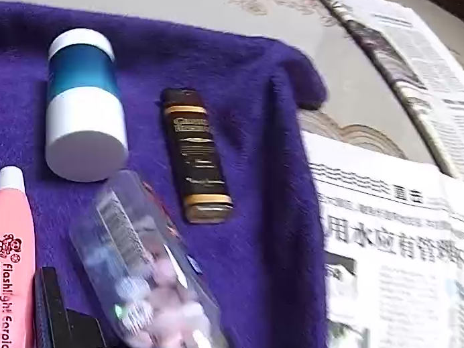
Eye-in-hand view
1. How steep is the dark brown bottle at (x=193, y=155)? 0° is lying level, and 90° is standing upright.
1 degree
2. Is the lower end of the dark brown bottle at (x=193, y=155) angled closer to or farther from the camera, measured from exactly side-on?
closer to the camera
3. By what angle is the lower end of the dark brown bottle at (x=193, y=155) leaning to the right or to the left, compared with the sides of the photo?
to the right by 14 degrees
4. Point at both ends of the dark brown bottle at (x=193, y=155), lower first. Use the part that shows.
(x=209, y=225) and (x=174, y=86)
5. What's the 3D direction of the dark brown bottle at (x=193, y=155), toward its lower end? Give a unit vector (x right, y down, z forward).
x=0.25, y=0.81, z=-0.54
